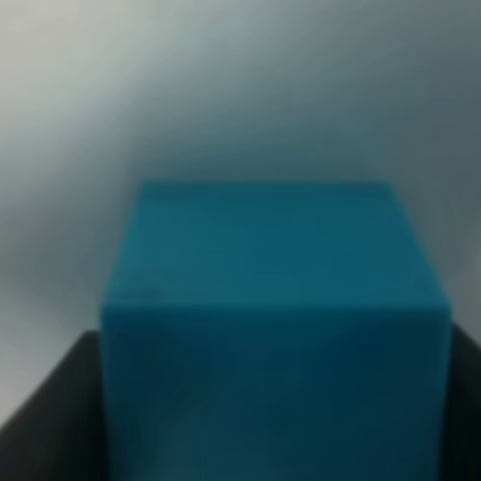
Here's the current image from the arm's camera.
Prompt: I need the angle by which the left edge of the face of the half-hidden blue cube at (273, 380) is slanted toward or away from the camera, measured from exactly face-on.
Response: Toward by 6 deg

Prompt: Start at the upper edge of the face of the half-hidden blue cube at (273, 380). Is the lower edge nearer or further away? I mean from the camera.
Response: Further away

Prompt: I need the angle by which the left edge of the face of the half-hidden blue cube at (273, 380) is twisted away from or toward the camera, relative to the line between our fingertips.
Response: Toward by 1 deg

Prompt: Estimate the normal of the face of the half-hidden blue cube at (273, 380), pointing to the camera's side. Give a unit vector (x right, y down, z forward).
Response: (0.06, 0.35, -0.93)

